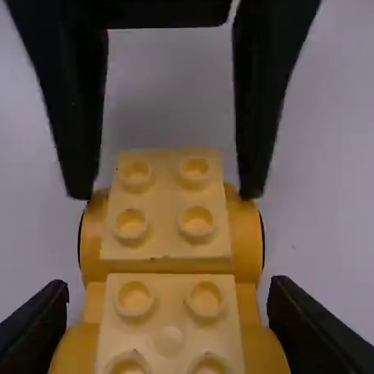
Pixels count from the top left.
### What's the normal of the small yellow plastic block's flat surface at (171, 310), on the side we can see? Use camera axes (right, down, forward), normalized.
(0.04, -0.65, -0.76)

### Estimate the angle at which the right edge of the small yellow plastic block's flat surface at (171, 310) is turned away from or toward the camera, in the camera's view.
0 degrees

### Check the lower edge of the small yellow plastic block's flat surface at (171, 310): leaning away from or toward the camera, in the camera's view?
toward

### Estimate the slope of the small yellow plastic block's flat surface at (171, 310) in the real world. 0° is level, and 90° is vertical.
1 degree

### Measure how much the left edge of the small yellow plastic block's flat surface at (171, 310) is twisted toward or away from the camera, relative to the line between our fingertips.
toward by 1 degree

